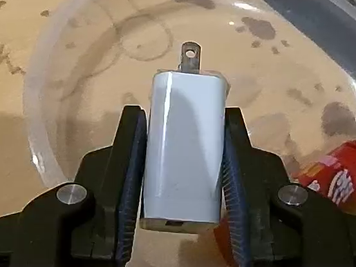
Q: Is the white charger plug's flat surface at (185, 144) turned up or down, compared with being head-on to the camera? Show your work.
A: Normal (right, down, forward): (0.16, -0.33, -0.93)
Result: up
